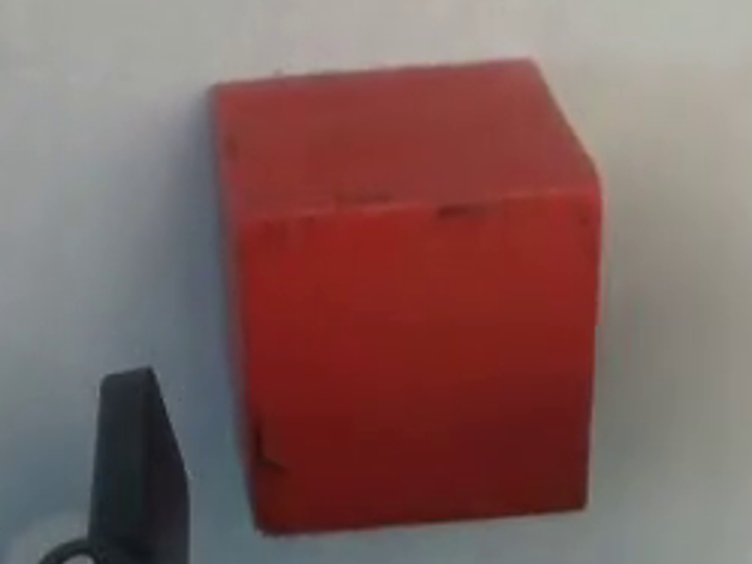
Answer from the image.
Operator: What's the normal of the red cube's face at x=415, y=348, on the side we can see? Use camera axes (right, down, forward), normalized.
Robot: [0.14, 0.43, -0.89]
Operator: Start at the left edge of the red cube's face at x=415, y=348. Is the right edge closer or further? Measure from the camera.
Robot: Further.
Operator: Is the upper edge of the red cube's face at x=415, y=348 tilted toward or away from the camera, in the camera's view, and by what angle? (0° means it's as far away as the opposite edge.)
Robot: 28 degrees toward.
